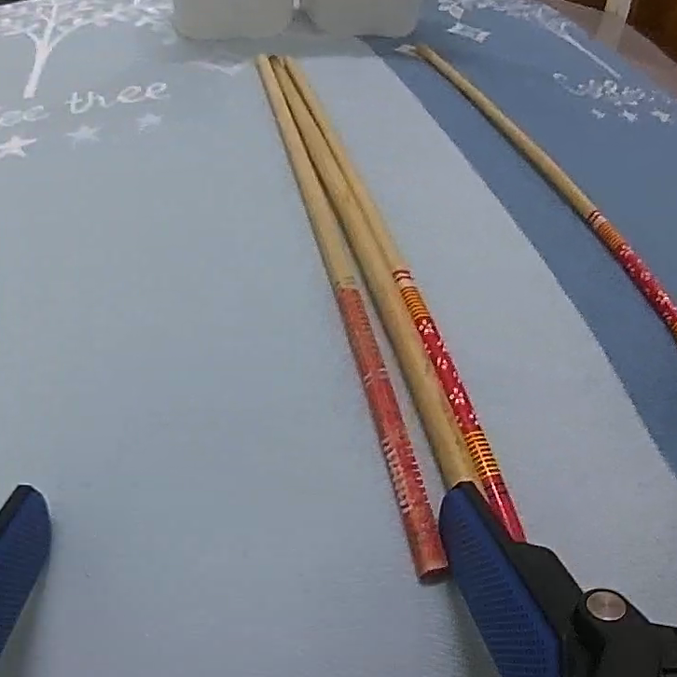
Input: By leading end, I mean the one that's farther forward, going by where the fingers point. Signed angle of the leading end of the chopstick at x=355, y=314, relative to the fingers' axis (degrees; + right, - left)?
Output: -9
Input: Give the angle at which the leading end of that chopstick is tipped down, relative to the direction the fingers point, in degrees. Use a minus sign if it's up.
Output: -36
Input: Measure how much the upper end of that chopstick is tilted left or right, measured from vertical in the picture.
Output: 19° left
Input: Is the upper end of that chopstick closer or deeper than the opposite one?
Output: deeper
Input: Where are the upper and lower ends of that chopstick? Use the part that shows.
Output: x=259, y=56 and x=433, y=577
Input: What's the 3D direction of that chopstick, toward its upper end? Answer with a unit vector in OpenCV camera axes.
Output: (-0.23, -0.78, 0.58)
